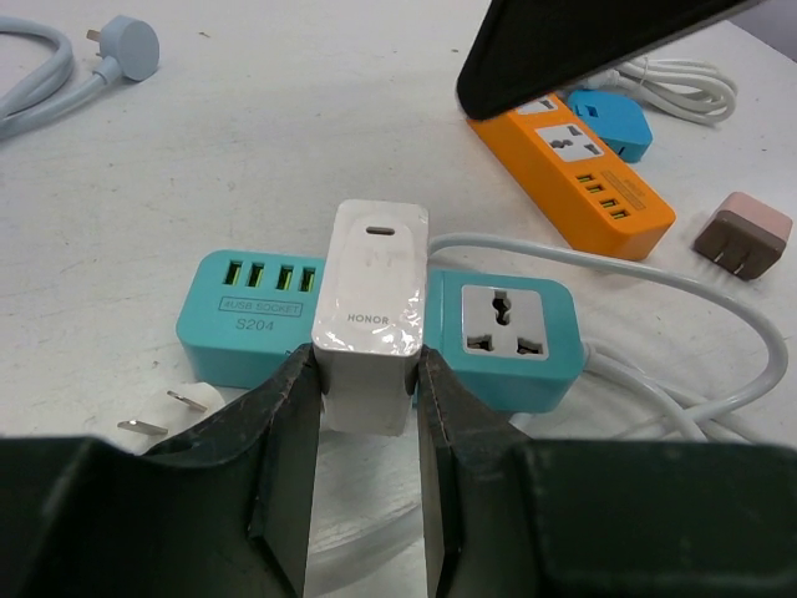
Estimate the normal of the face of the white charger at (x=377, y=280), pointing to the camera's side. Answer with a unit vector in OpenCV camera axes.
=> x=0.04, y=-0.58, z=-0.81
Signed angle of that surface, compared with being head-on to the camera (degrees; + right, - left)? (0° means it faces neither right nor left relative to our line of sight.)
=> 0
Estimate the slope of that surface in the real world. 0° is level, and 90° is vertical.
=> 7 deg
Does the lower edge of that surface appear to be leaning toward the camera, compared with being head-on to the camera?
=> Yes
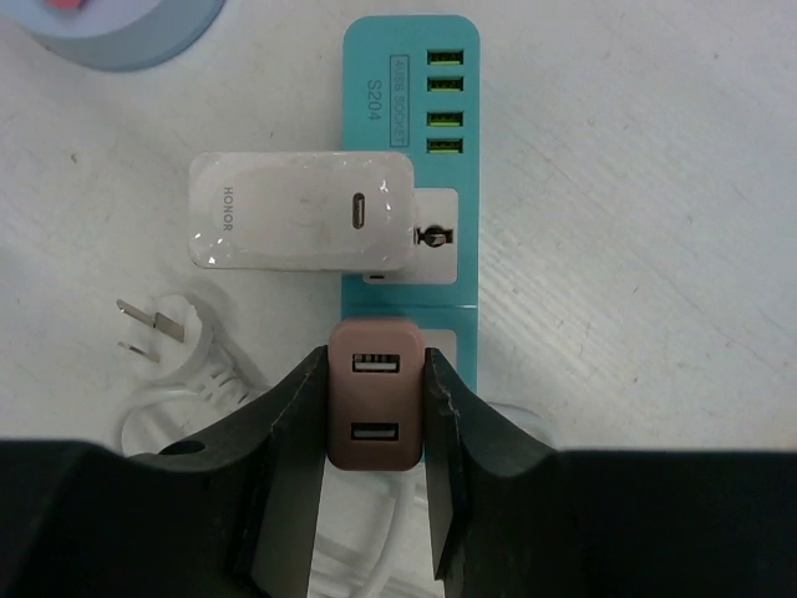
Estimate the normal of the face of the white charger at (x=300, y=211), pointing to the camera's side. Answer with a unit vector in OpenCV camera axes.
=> x=-0.07, y=0.03, z=-1.00
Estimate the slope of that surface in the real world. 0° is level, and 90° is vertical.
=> 2 deg
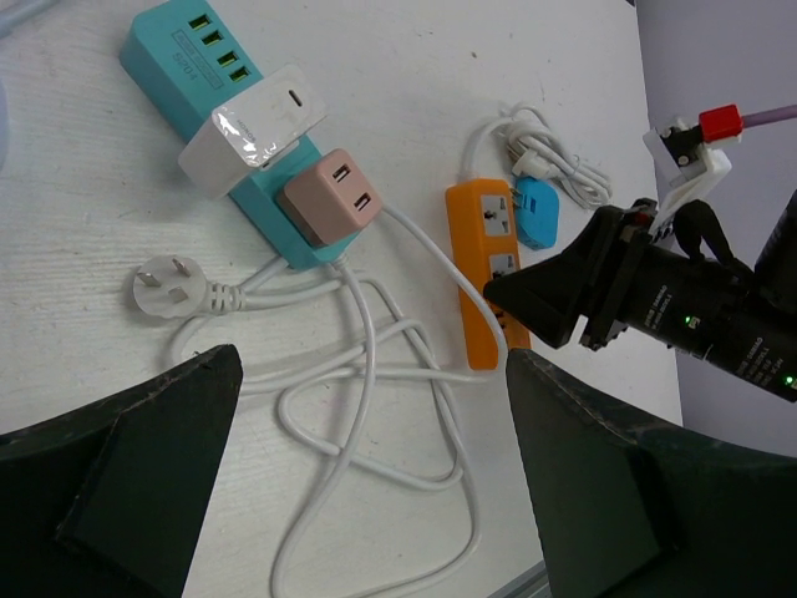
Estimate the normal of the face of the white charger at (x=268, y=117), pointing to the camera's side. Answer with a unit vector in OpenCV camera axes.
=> x=0.61, y=-0.11, z=-0.78
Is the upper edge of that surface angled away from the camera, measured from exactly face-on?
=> Yes
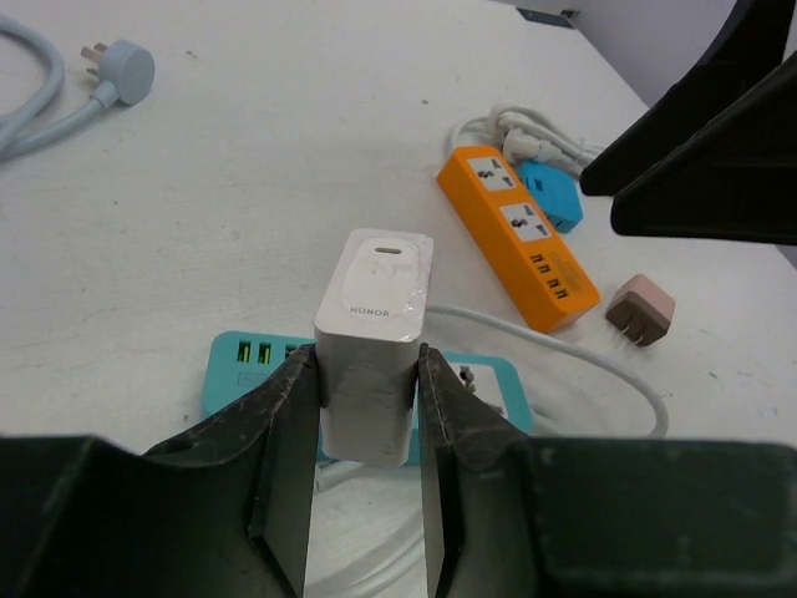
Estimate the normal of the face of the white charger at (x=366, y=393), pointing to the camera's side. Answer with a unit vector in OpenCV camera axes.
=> x=-0.11, y=0.63, z=-0.77
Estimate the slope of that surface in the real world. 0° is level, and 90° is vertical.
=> 78 deg
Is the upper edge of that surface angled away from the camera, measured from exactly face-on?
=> No
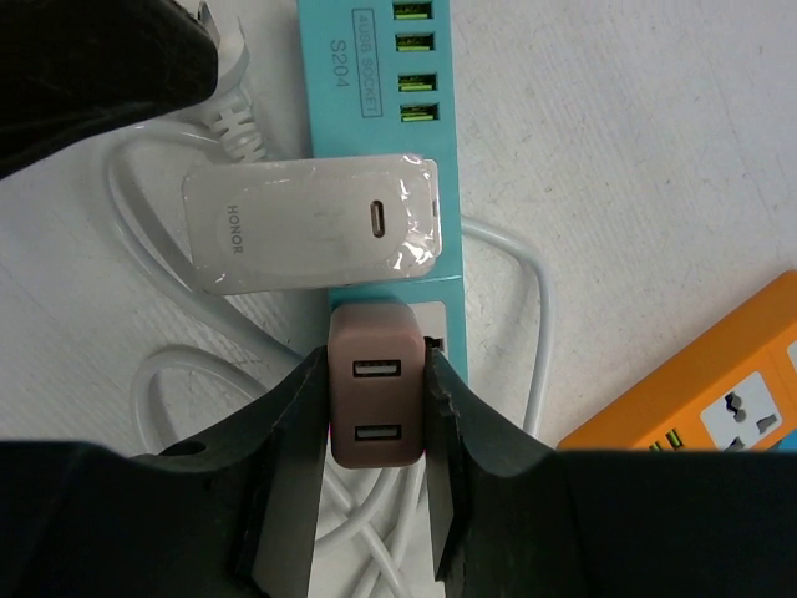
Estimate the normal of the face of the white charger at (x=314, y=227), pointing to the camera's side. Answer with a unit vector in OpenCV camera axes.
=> x=0.19, y=0.11, z=-0.98
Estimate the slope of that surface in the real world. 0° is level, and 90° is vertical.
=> 6 deg
